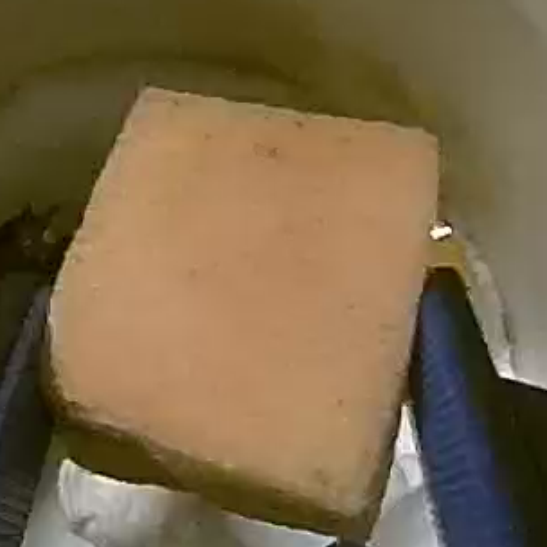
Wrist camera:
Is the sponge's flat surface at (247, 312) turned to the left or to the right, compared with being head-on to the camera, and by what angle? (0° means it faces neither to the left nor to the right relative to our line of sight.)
1° right
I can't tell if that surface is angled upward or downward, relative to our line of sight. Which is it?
up
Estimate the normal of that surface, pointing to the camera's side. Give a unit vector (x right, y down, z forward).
(0.03, -0.53, -0.85)
